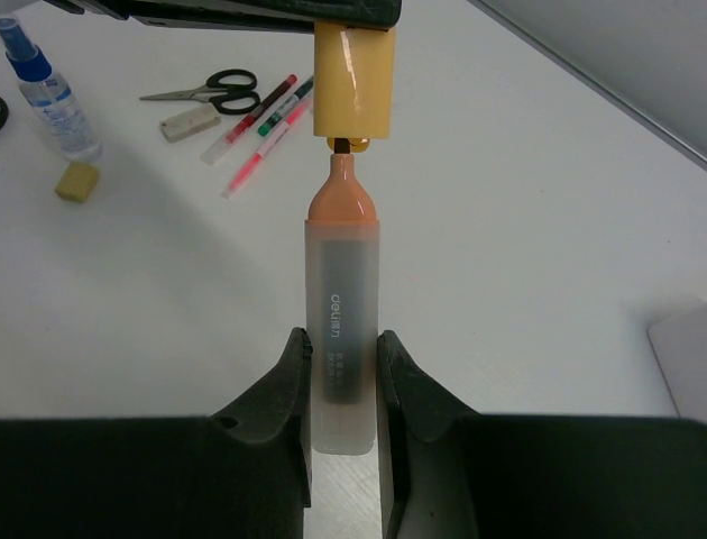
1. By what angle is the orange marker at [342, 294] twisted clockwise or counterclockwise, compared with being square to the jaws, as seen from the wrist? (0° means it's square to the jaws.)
Clockwise by 1°.
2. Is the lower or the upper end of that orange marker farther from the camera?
The lower end.
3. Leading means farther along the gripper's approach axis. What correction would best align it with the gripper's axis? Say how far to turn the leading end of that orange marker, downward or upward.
Turn it downward by 53°.
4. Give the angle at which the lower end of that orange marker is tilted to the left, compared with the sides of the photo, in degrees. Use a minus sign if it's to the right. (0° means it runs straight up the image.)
0
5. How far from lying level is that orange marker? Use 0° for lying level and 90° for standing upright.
35°.
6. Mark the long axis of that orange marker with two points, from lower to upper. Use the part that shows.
[341, 454] and [344, 139]
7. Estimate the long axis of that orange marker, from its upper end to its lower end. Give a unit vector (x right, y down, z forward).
x=-0.01, y=0.98, z=0.19
